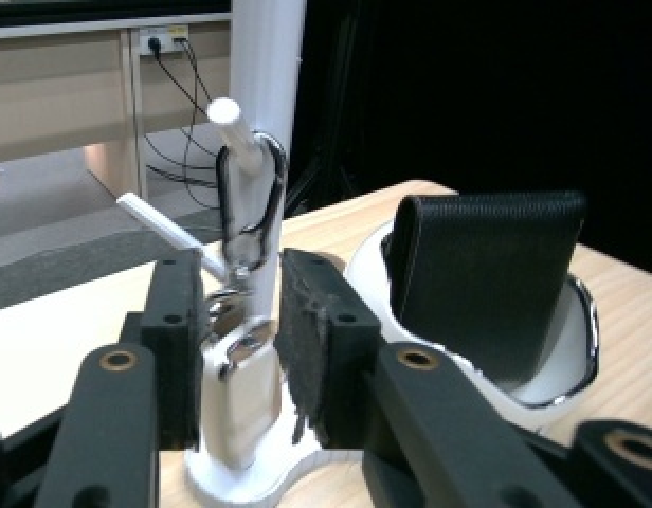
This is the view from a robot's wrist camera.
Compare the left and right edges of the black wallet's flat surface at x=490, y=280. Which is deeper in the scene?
Right.

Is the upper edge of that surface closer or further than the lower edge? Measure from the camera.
Closer.

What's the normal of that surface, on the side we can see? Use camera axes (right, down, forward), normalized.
x=0.33, y=0.33, z=-0.88

